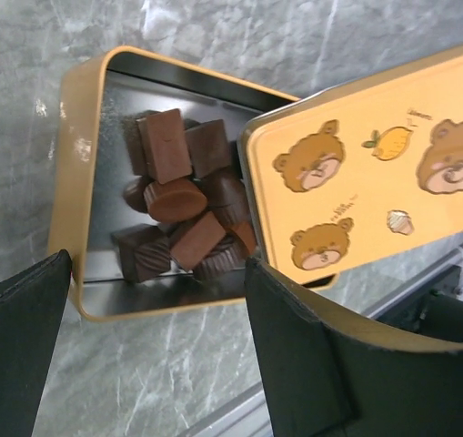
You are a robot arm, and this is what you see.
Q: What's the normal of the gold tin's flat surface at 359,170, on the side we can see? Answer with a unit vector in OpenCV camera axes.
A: (0.28, 0.46, -0.84)
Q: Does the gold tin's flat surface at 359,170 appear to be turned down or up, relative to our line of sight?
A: down
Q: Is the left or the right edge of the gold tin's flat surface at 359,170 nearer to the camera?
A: left
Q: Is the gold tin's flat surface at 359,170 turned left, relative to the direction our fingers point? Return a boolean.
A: false
